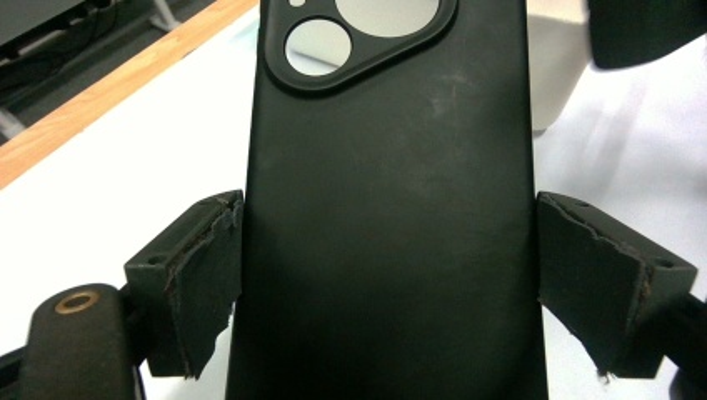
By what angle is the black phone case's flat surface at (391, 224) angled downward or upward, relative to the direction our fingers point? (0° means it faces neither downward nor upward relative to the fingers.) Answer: 28° upward
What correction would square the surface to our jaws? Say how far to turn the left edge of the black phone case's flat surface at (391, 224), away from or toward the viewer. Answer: Turn it 4° toward the viewer
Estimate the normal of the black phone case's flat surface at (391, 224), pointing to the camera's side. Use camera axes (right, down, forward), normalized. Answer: (-0.07, -0.17, -0.98)
